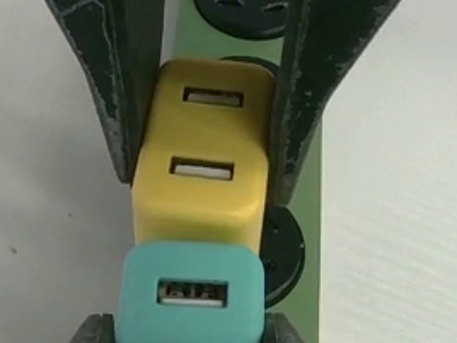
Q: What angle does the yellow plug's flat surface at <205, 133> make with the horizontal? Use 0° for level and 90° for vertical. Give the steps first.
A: Normal (right, down, forward): (0.09, -0.49, -0.87)
Up: (0.16, -0.52, -0.84)
Result: 5 degrees
